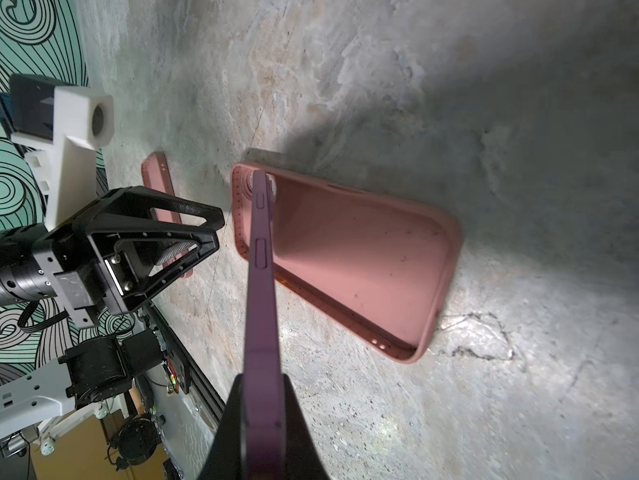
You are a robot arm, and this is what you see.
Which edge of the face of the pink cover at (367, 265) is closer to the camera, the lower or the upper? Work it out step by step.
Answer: Normal (right, down, forward): x=-0.62, y=0.26, z=-0.74
Result: Upper.
